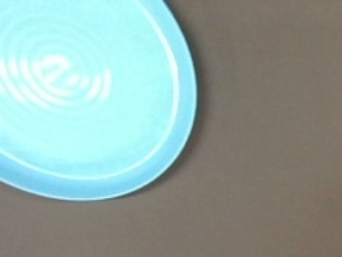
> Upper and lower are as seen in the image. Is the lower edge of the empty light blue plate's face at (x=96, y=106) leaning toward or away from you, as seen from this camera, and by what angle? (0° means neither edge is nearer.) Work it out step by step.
Normal (right, down, forward): [-0.12, 0.01, -0.99]
Result: Toward by 1 deg
